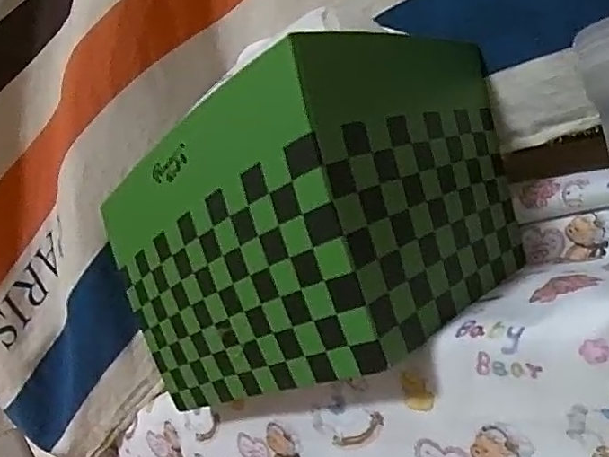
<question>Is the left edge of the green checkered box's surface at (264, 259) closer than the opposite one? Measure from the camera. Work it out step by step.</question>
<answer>Normal (right, down, forward): (-0.67, 0.26, -0.70)
Result: Nope</answer>
